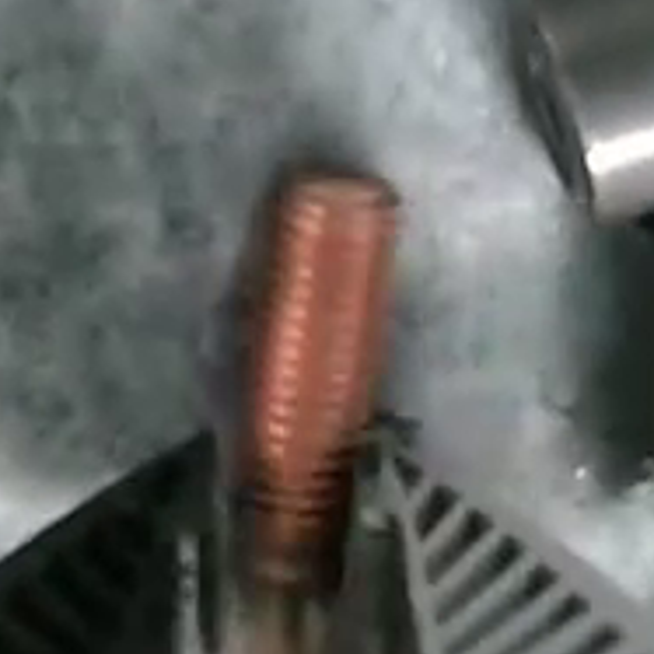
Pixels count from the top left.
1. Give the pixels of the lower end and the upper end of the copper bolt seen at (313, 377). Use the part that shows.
(280, 586) and (346, 172)
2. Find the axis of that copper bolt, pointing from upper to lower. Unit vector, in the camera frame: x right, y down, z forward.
x=-0.15, y=0.95, z=0.27
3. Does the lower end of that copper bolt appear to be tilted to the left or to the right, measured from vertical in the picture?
to the left
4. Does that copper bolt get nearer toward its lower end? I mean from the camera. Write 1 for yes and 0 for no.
0
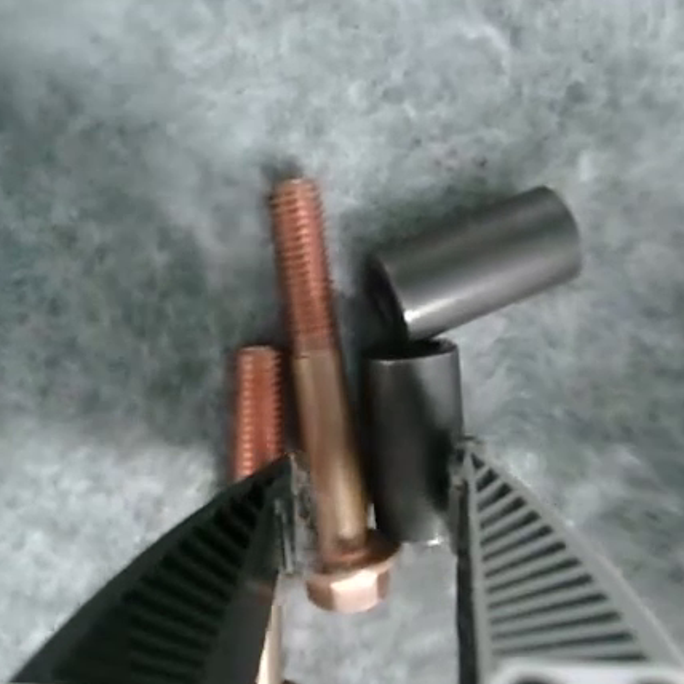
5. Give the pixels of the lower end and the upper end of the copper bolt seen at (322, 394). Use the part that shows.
(356, 612) and (289, 179)
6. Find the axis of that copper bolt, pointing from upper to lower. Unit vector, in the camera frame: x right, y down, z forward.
x=0.15, y=0.99, z=0.05
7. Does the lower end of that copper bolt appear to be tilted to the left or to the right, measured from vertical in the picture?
to the right
